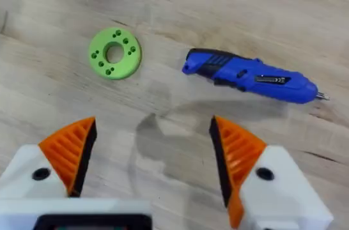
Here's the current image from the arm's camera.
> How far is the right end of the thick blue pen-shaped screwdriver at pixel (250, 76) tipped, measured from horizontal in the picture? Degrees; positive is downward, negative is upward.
16
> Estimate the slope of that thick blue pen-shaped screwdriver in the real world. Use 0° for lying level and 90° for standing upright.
6 deg
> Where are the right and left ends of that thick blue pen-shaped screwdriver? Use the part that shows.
(329, 100) and (186, 57)
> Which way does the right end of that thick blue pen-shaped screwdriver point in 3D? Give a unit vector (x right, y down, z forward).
[0.94, 0.33, -0.10]
